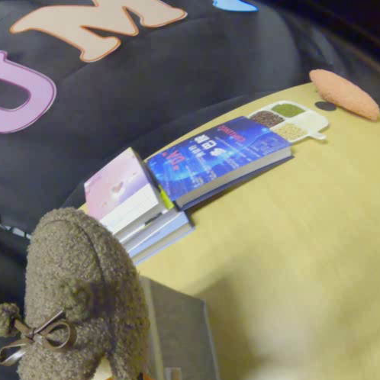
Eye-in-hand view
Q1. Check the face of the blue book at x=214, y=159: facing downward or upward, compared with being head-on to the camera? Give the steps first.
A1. Normal (right, down, forward): (-0.36, -0.64, -0.68)
Result: Up

